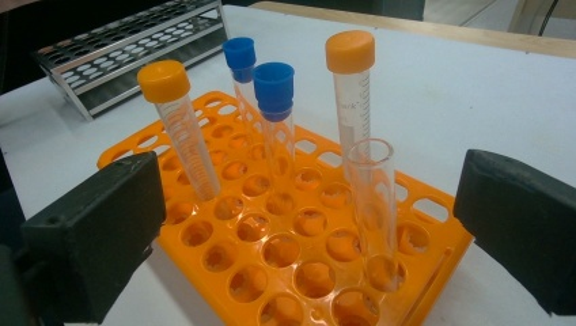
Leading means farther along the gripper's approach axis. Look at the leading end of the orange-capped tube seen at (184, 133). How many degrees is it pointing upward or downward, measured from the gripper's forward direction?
61° down

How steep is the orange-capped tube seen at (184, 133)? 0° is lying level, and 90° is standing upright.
84°

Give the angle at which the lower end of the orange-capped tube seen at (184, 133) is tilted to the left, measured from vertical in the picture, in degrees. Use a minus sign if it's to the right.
-22

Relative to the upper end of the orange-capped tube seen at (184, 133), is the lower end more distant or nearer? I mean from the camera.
more distant

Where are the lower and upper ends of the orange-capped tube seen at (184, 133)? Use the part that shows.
(211, 198) and (156, 62)

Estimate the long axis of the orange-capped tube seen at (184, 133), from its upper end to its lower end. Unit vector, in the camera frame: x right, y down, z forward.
(0.05, 0.69, 0.72)

